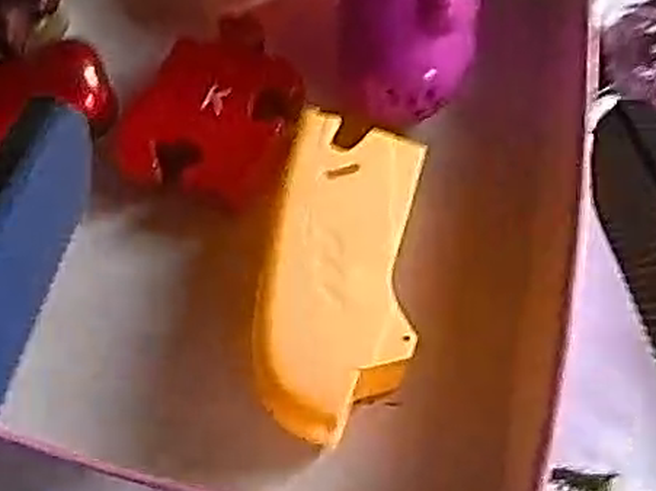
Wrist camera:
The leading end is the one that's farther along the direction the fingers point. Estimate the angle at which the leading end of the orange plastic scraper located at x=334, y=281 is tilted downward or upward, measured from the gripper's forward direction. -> 35 deg upward
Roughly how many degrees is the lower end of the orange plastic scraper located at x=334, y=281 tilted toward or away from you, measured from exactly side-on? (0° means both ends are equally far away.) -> 14 deg toward me
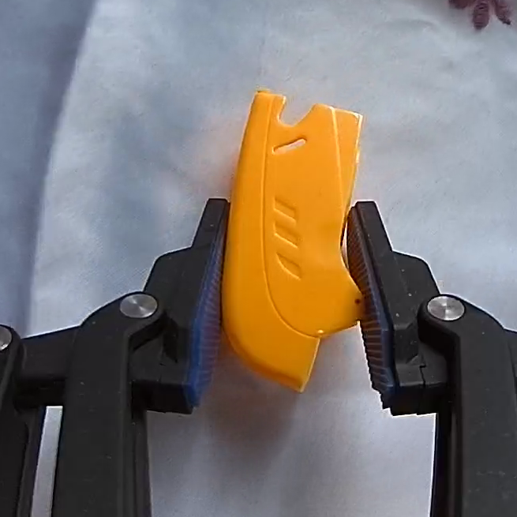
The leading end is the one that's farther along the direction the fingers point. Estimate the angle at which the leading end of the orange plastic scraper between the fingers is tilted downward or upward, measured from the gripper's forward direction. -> 47 deg upward
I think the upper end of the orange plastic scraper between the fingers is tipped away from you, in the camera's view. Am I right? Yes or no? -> yes
